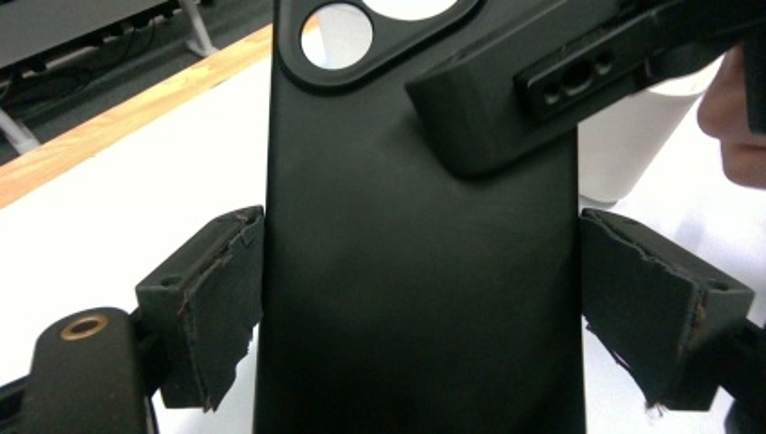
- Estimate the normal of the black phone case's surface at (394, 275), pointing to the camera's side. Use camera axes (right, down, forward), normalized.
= [-0.09, -0.15, -0.98]
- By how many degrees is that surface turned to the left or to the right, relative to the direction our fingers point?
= 6 deg left
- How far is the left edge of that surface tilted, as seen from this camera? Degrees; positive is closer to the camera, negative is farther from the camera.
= -4
